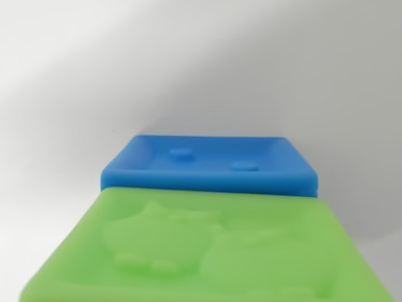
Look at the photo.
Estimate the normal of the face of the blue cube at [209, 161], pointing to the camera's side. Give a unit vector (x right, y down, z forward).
x=0.02, y=-0.98, z=-0.21
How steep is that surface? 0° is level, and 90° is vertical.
90°
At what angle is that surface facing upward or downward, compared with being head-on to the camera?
up by 77°
